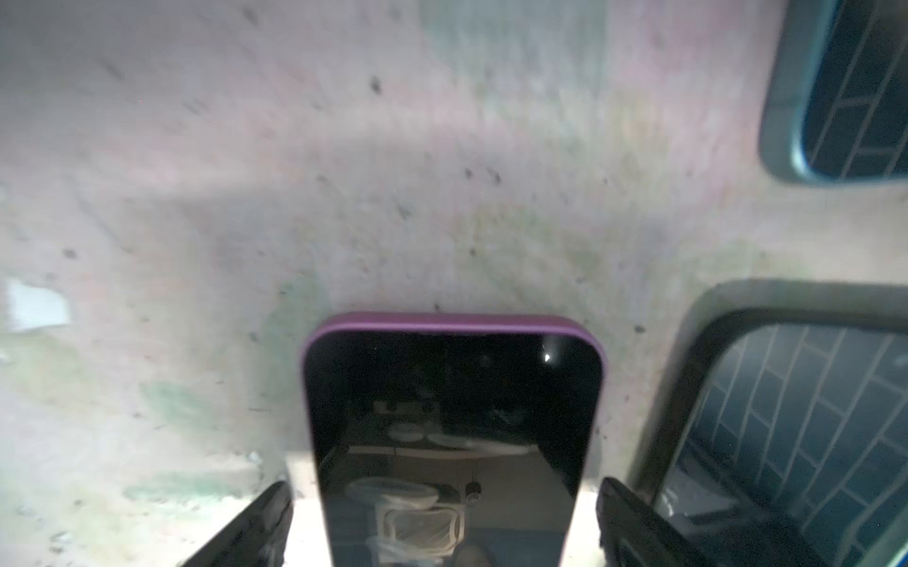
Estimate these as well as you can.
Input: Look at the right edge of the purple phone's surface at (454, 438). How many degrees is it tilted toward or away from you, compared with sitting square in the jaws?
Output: 0 degrees
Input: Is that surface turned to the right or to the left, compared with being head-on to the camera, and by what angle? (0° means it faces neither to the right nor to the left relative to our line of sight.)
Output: to the right by 3 degrees
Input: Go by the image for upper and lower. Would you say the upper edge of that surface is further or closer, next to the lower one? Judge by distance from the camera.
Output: closer
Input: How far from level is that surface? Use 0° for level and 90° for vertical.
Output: 0 degrees
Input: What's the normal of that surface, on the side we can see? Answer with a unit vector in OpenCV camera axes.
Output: x=0.05, y=0.28, z=-0.96
